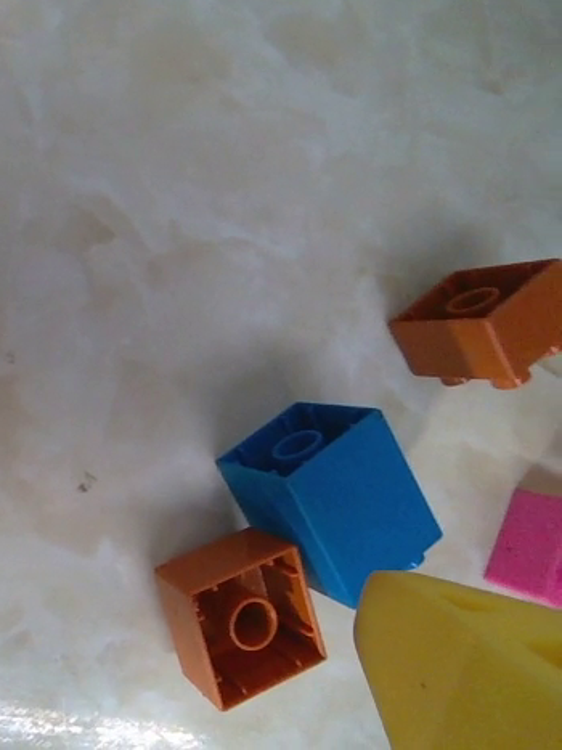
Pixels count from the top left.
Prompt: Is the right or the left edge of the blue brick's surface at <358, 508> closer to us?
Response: Left

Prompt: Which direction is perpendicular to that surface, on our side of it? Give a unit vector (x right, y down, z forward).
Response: (0.56, 0.01, -0.83)

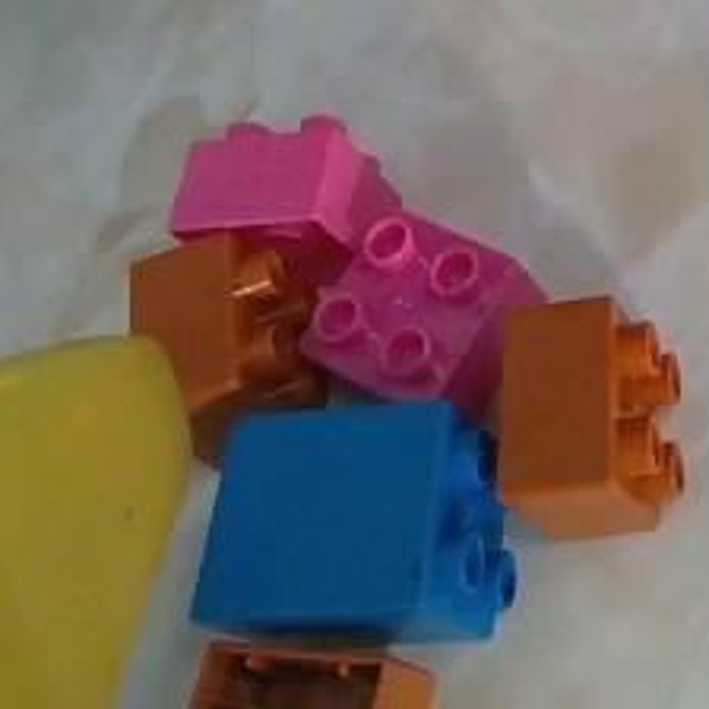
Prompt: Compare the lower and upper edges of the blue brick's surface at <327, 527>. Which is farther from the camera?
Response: Upper

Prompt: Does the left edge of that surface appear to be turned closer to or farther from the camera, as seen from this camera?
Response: Farther

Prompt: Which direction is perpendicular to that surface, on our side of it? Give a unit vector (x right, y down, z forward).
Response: (-0.44, -0.34, -0.83)

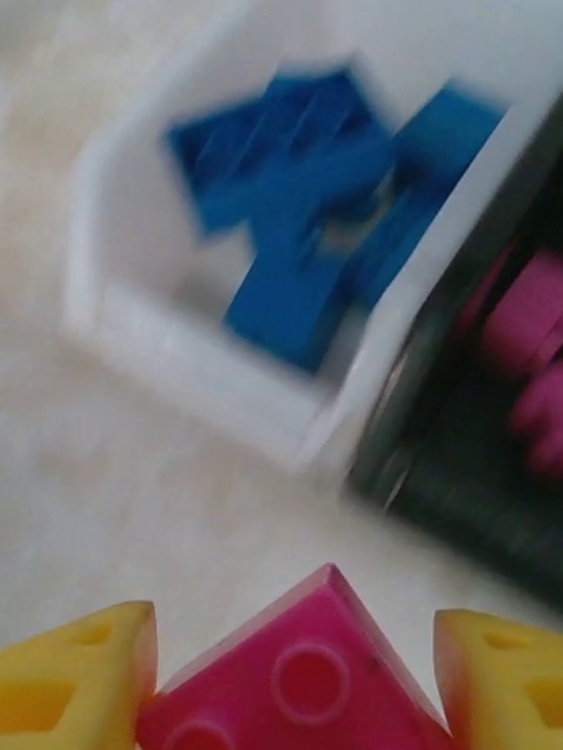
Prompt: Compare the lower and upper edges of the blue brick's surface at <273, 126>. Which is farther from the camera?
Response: Upper

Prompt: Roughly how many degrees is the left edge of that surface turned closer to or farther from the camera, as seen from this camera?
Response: 7 degrees farther

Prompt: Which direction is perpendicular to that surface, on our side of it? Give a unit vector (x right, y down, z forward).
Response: (-0.09, -0.35, -0.93)

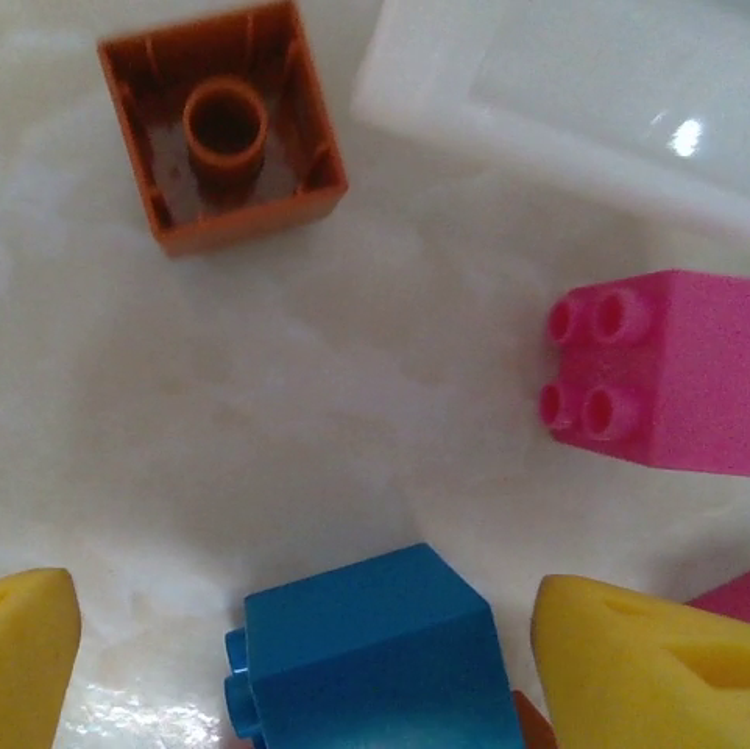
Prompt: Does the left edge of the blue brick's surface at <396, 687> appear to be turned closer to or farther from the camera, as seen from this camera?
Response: Closer

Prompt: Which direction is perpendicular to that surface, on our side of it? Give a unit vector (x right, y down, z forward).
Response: (0.21, 0.02, -0.98)

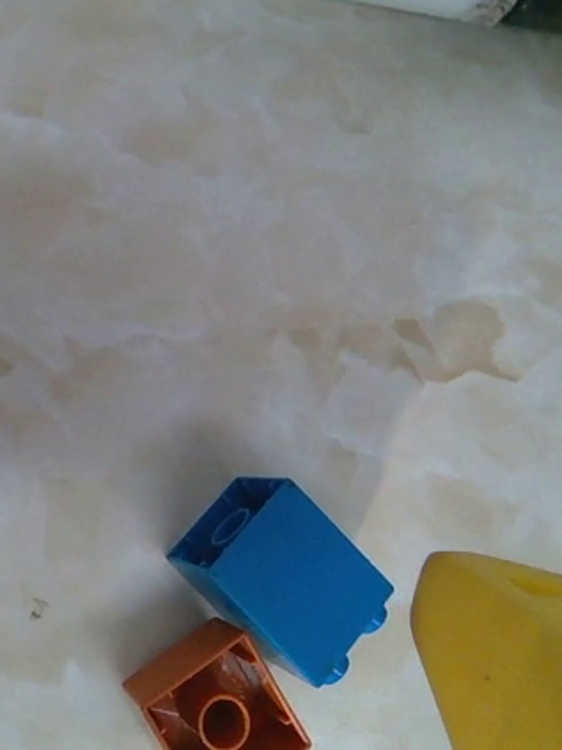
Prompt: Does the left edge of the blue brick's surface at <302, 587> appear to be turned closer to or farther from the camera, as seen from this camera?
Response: Closer

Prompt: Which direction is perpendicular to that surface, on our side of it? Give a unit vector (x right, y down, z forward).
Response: (0.44, -0.13, -0.89)

